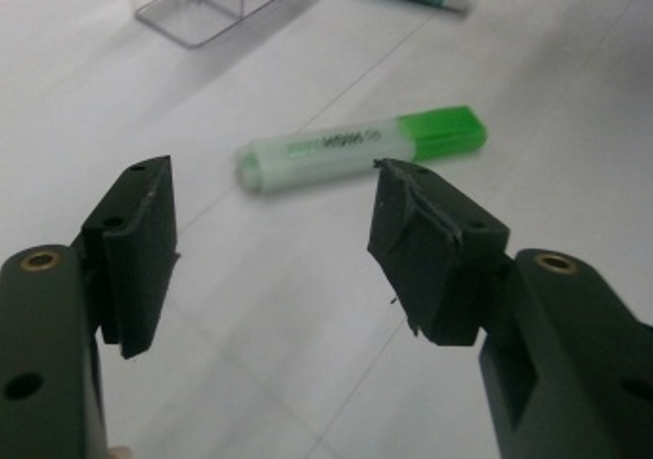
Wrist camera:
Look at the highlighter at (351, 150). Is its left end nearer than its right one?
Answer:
yes
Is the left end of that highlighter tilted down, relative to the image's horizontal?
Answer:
yes
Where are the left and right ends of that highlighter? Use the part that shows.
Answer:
(236, 174) and (486, 123)
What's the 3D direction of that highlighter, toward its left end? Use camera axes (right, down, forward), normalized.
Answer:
(-0.92, 0.22, -0.33)
